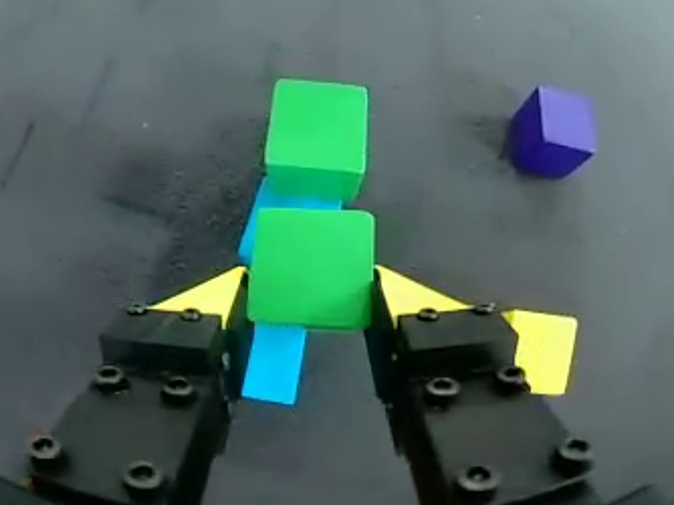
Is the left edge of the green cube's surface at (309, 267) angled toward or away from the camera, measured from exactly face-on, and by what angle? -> Toward the camera by 1 degree
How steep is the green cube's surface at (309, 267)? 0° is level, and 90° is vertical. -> 2 degrees
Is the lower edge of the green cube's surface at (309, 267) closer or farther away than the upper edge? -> Closer
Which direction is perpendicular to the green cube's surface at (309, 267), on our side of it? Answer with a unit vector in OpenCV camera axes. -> x=0.07, y=-0.18, z=-0.98
